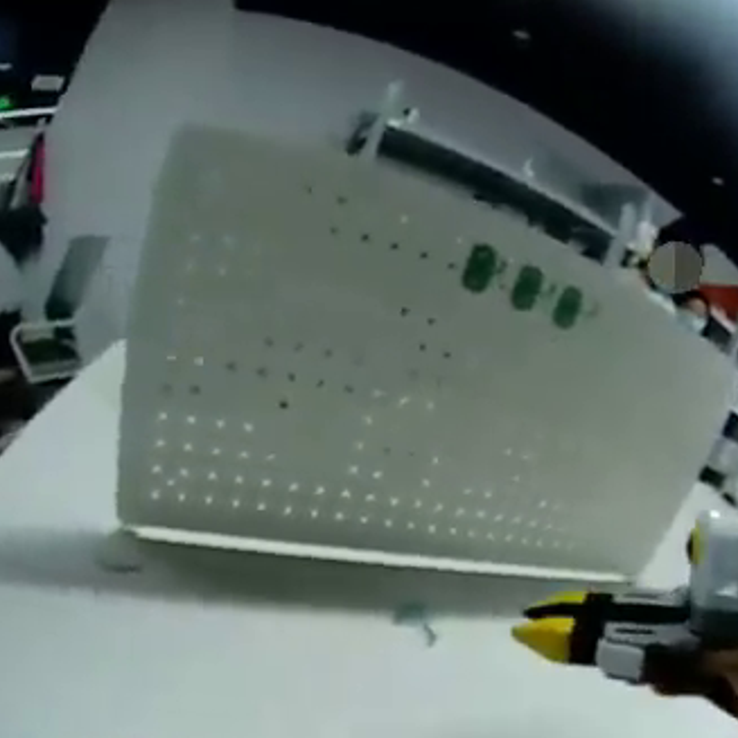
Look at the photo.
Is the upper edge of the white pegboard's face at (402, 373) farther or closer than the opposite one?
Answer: Closer.
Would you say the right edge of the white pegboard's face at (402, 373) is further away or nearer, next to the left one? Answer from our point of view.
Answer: Further away.
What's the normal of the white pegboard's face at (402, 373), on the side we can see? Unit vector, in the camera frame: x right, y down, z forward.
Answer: x=0.23, y=0.27, z=-0.94
